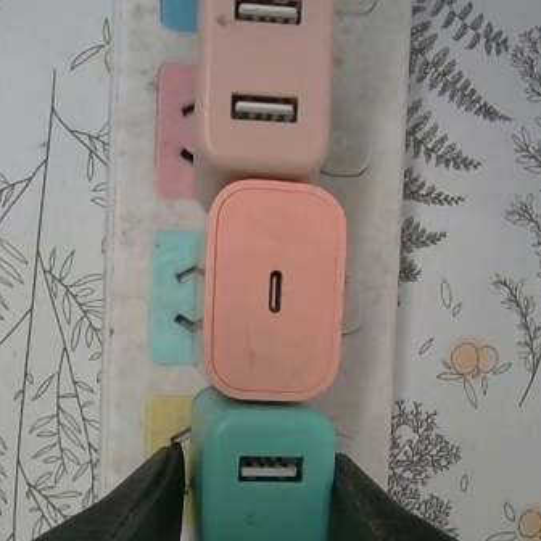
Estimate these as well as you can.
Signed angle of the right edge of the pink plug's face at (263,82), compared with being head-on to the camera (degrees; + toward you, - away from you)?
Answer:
-7
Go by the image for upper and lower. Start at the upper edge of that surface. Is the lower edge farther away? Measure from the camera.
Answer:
Nope.
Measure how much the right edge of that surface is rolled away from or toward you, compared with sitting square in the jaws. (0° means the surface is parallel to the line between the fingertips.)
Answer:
6 degrees away from me.
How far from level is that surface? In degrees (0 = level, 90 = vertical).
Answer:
3 degrees.
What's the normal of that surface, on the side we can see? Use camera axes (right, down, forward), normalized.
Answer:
(0.13, -0.10, -0.99)
